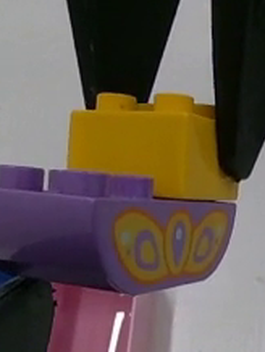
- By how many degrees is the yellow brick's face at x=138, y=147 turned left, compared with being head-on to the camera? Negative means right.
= 30
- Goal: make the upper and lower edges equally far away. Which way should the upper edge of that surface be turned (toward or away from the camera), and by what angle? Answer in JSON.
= {"turn": "toward", "degrees": 9}
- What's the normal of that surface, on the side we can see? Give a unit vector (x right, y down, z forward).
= x=-0.50, y=-0.09, z=-0.86
